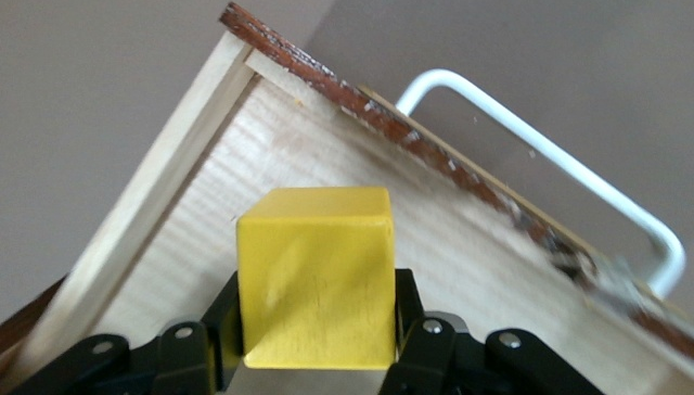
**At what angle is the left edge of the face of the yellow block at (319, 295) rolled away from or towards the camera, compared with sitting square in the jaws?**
5° away

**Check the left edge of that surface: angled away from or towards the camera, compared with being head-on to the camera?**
away

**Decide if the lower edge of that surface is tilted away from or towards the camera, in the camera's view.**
away

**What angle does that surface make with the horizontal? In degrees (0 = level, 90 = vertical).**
9°

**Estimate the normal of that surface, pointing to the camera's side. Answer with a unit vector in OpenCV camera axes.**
x=-0.09, y=0.20, z=-0.98

